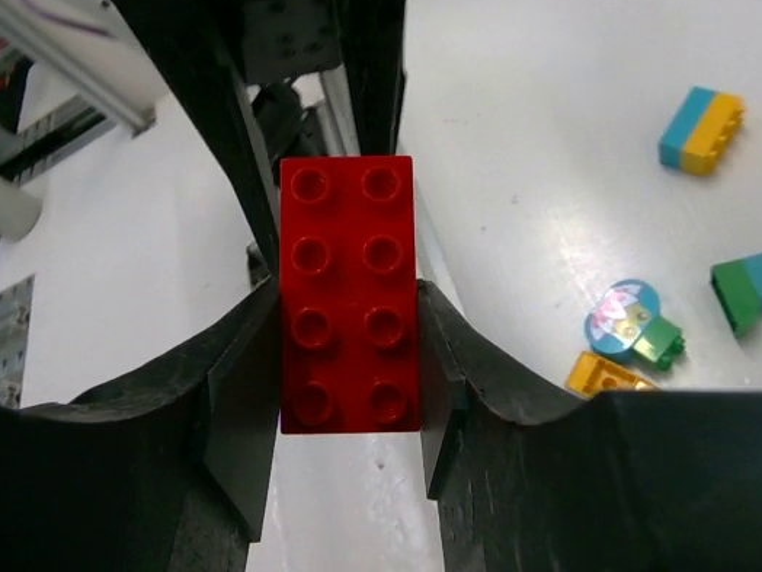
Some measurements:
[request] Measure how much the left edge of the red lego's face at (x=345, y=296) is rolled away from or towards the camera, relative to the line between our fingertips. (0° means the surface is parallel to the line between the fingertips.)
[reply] 0°.
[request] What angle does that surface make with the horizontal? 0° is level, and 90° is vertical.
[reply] 31°.
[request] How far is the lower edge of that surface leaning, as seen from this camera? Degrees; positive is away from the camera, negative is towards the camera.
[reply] -5
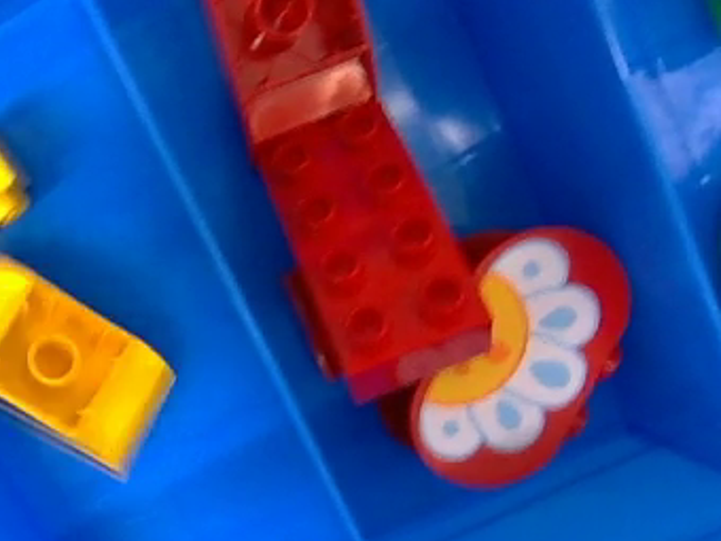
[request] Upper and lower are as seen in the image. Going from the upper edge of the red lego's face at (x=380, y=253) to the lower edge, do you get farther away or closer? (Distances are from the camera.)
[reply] Closer.
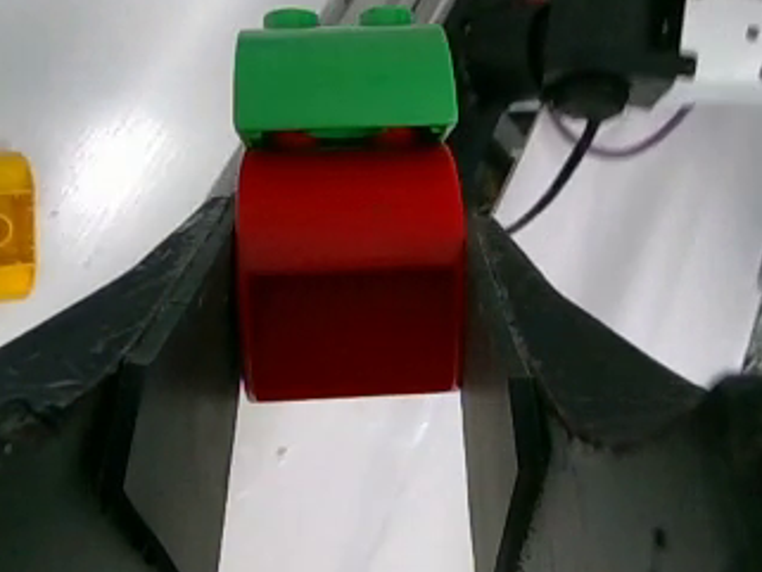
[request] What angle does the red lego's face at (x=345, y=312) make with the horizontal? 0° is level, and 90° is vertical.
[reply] 47°.
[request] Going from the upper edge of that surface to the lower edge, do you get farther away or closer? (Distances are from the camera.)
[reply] Farther away.
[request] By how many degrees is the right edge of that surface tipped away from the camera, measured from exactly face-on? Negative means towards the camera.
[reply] 2
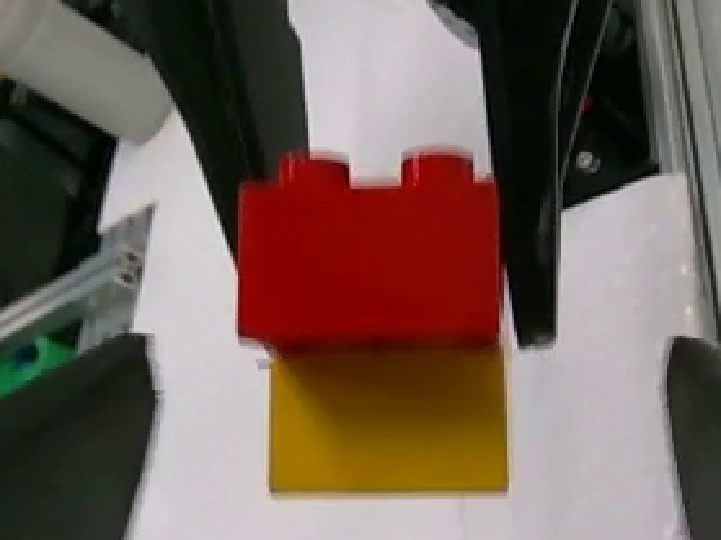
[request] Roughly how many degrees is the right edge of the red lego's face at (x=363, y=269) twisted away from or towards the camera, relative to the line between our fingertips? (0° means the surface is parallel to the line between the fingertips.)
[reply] 4° towards.
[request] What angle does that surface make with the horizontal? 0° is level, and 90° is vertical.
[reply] 39°.
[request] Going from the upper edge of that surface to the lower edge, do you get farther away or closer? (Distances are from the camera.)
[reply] Closer.
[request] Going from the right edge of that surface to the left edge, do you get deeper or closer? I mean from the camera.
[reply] Deeper.
